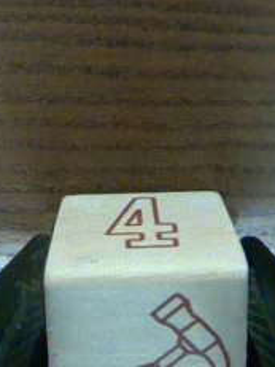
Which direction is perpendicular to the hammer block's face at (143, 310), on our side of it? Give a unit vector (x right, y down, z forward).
x=-0.01, y=0.36, z=-0.93
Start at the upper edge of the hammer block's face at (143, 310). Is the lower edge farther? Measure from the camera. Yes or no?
Yes
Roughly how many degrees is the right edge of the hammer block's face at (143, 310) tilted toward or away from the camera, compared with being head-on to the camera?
0°
